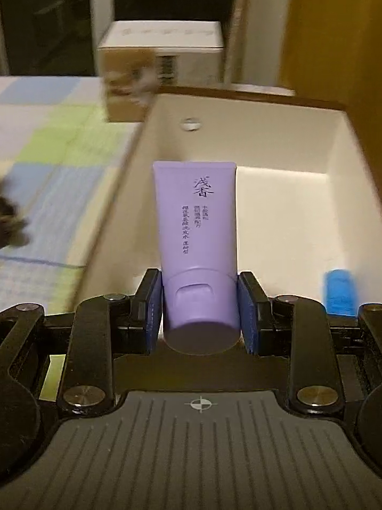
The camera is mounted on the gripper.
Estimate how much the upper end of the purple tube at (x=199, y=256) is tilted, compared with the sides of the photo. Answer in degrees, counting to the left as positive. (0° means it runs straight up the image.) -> 2
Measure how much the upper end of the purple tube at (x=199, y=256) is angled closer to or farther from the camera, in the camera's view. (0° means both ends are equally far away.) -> farther by 32 degrees
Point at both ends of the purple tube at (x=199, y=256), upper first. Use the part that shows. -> (x=195, y=158) and (x=203, y=354)
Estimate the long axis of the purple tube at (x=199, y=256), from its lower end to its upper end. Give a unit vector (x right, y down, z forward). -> (-0.02, -0.86, 0.51)
